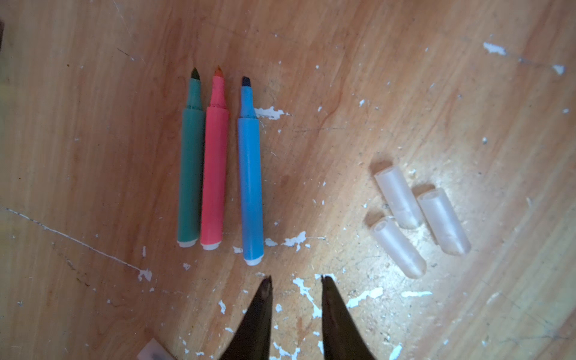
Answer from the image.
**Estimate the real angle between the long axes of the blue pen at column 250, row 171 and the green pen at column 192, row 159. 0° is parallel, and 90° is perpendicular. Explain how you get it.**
Ends: upper column 246, row 77; lower column 254, row 265
Axis, lower to upper (right, down, forward): x=-0.02, y=-0.99, z=-0.17
Other ends: upper column 196, row 68; lower column 188, row 247
Other axis, lower to upper: x=0.12, y=-0.97, z=-0.19
Result: 9°.

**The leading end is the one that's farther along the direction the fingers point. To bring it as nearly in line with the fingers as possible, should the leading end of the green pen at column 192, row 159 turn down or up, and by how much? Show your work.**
Ends: upper column 196, row 68; lower column 188, row 247
Axis, lower to upper (right, down, forward): x=0.12, y=-0.97, z=-0.19
Fingers: x=0.01, y=-0.48, z=0.88
Result: Turn it 73° down.

